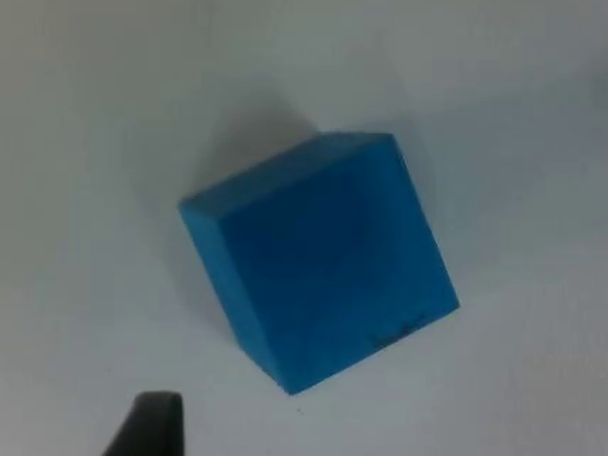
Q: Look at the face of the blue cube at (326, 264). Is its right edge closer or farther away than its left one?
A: Farther away.
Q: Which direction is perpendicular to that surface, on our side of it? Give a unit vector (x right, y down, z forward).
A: [0.32, 0.08, -0.94]
